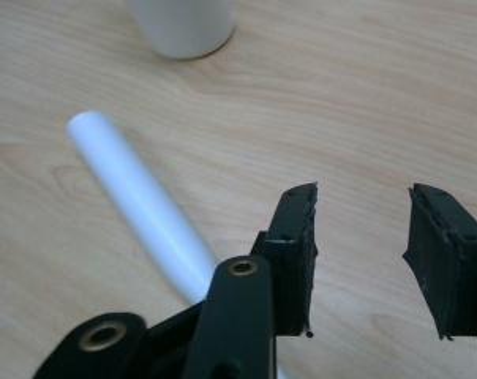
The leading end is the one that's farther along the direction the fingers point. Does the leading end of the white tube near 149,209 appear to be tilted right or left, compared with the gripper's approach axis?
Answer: left
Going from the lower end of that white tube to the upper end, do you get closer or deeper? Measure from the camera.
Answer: deeper
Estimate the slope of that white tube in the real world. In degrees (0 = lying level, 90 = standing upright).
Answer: 2 degrees
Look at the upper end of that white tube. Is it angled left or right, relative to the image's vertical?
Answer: left
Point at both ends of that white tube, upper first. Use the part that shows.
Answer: 81,113 and 209,293
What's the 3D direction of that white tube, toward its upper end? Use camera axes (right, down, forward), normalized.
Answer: (-0.55, -0.62, 0.56)
